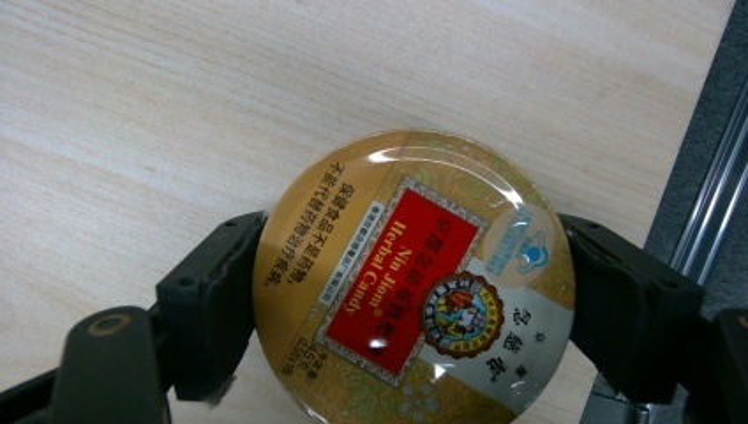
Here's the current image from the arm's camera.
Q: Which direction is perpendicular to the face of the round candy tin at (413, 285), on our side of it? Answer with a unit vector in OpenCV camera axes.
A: x=0.03, y=-0.01, z=-1.00
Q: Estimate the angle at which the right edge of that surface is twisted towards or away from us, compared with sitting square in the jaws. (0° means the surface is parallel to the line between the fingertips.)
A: 1° away
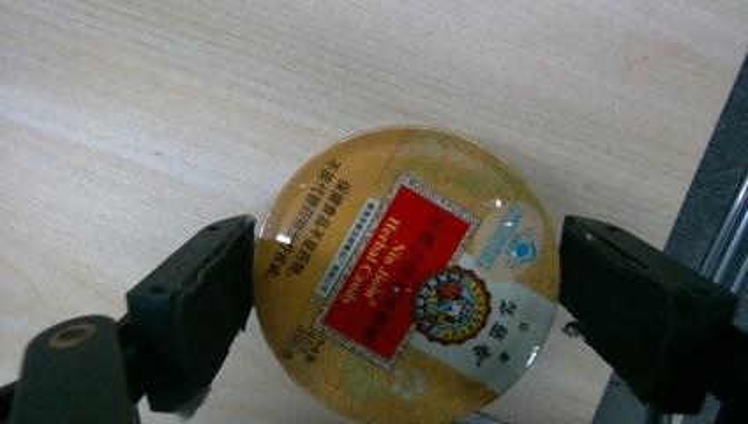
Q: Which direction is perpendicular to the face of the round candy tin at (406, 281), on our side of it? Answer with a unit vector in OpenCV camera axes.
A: x=0.02, y=0.09, z=-1.00
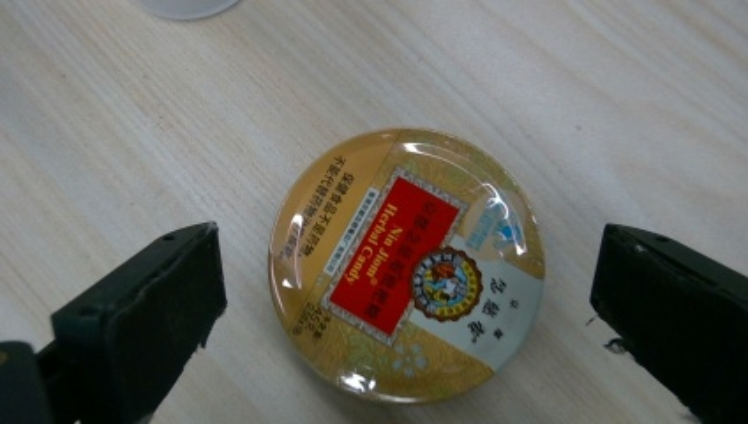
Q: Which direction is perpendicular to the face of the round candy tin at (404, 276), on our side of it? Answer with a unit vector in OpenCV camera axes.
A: x=-0.03, y=-0.11, z=-0.99
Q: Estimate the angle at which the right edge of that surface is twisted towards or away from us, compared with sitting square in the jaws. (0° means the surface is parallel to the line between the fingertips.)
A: 2° towards
